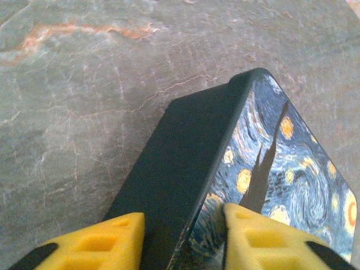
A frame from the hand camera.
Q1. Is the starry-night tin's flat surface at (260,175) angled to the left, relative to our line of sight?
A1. no

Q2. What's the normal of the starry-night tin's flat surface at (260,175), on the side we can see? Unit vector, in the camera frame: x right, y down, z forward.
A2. x=0.59, y=-0.03, z=-0.81

